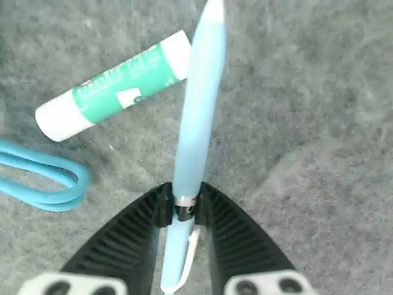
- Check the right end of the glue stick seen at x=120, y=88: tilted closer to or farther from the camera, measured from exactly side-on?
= closer to the camera
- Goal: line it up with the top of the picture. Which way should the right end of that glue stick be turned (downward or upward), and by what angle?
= turn it downward by 27°
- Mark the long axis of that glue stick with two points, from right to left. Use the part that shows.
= x=193, y=50 and x=40, y=129
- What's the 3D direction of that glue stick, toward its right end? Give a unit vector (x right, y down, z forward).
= (0.89, -0.43, -0.13)
